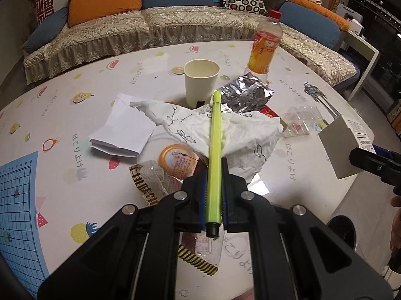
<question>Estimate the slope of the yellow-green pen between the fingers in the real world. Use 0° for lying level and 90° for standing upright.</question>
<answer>9 degrees</answer>
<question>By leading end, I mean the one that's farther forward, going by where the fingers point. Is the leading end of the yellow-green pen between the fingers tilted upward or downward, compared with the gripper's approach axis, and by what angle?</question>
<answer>Upward by 24 degrees</answer>
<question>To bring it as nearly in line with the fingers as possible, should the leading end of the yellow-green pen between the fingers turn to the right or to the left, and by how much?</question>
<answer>Turn it to the left by 2 degrees</answer>
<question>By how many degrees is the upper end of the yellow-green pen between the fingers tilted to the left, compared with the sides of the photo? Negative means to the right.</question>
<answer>-2</answer>
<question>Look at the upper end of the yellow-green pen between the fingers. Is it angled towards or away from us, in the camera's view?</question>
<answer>Away from us</answer>
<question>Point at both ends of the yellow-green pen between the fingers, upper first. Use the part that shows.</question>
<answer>(217, 90) and (212, 238)</answer>
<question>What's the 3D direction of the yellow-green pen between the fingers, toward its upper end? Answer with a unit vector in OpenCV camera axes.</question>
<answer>(0.09, -0.74, 0.67)</answer>
